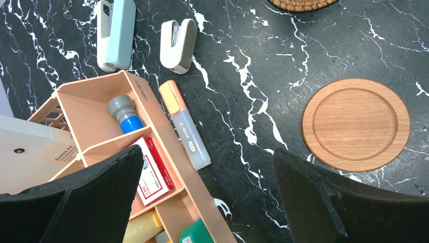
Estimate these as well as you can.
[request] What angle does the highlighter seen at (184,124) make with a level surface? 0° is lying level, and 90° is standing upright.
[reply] 2°
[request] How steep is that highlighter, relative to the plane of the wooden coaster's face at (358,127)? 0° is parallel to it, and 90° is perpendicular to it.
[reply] 1°
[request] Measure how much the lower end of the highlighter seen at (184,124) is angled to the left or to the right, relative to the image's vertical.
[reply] 24° right
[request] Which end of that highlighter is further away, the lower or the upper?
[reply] upper
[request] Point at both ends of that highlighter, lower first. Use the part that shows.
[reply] (203,167) and (165,81)
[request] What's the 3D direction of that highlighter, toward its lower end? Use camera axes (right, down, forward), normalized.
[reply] [0.42, 0.89, -0.19]
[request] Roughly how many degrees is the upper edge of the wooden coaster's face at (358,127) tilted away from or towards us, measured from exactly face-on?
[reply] 2° away
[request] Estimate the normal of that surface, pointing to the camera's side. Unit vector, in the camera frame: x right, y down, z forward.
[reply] [-0.34, -0.07, -0.94]
